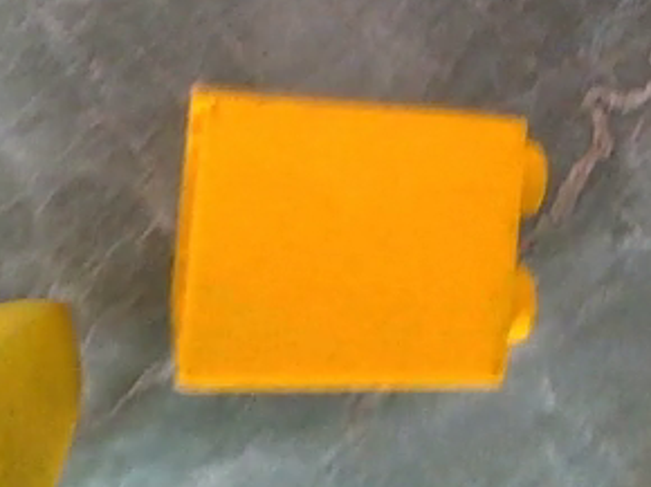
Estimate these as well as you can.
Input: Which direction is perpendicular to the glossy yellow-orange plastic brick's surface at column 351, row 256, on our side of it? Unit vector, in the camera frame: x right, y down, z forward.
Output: (0.15, 0.22, -0.96)
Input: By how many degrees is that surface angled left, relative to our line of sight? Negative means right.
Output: -11
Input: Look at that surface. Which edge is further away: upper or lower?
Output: the lower edge
